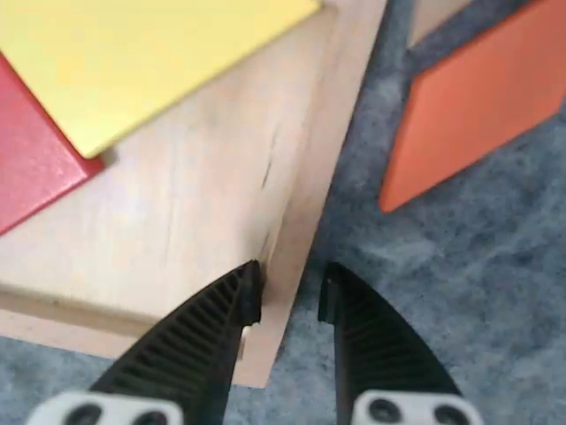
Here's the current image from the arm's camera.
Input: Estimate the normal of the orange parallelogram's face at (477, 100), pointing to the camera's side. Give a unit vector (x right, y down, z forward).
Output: x=0.00, y=0.35, z=-0.93
